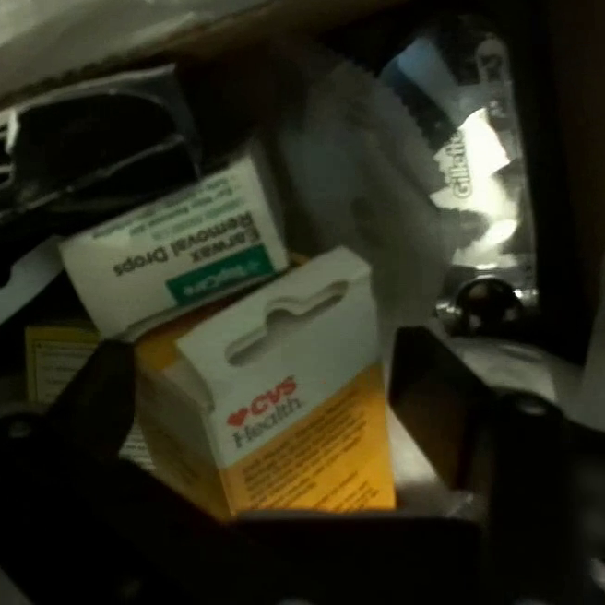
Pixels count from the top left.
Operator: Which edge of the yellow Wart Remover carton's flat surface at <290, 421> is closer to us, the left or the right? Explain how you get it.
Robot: Normal (right, down, forward): x=0.72, y=0.27, z=-0.64
Result: The left edge.
